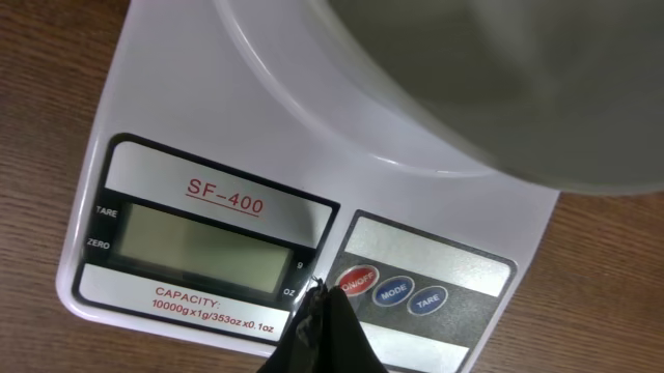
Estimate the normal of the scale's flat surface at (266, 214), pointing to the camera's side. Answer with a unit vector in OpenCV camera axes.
[0.17, 0.24, -0.96]
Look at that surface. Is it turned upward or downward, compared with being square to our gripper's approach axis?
up
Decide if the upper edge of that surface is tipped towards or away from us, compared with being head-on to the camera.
towards
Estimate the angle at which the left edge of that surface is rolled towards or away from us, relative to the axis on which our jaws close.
10° towards
